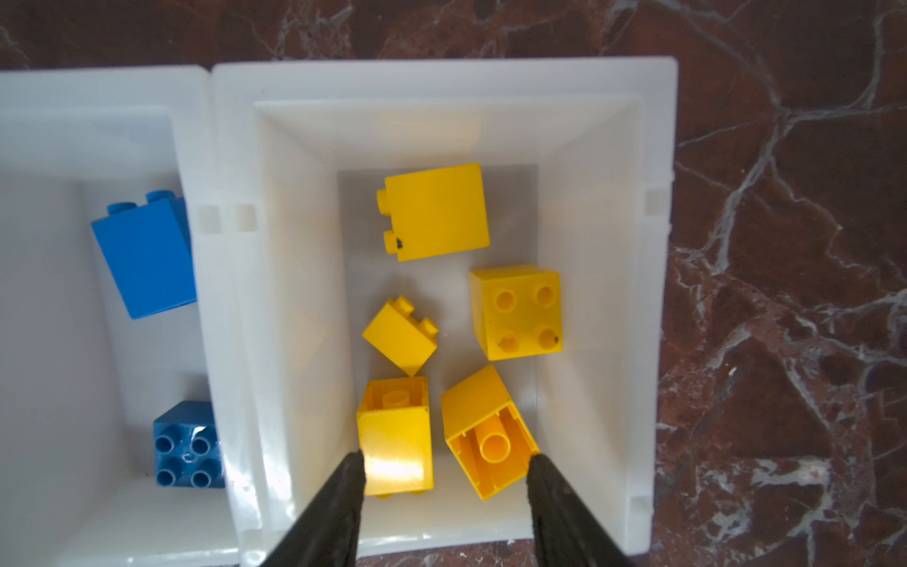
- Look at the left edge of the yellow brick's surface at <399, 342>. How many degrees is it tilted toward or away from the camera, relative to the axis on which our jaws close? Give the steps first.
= Normal (right, down, forward): [0.10, 0.13, -0.99]
Line between the fingertips: [1.00, 0.00, 0.04]
Result: 3 deg toward the camera
